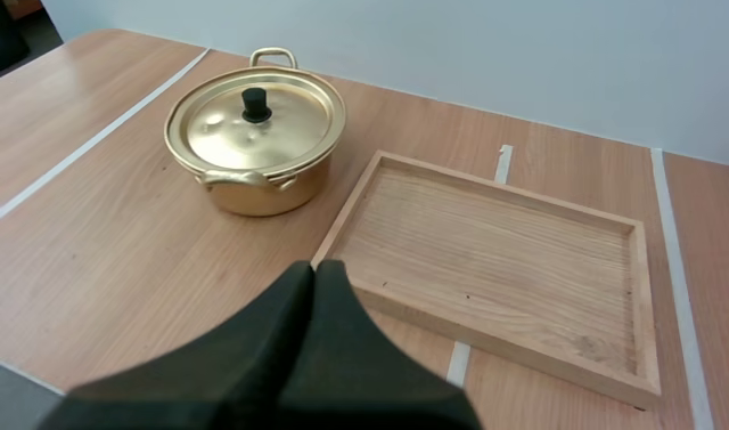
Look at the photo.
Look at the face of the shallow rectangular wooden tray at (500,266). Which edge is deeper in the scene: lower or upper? the upper edge
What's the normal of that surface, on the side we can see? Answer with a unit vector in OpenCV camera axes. [0.01, -0.64, -0.77]
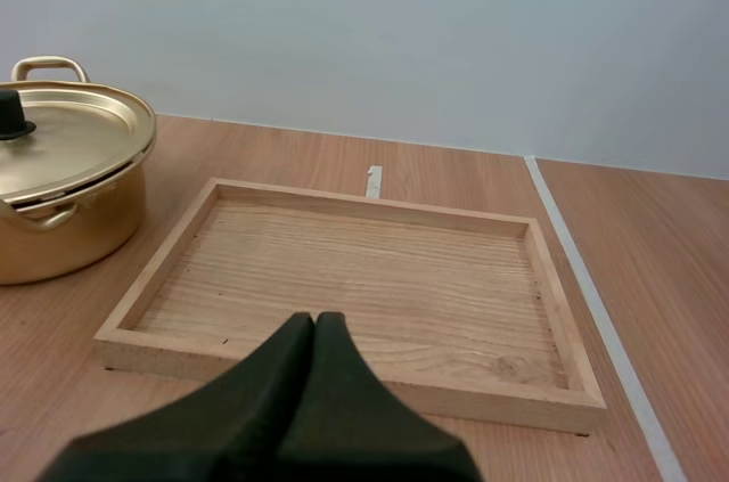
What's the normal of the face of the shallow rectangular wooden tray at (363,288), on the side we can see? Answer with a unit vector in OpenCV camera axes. [0.08, -0.76, -0.65]
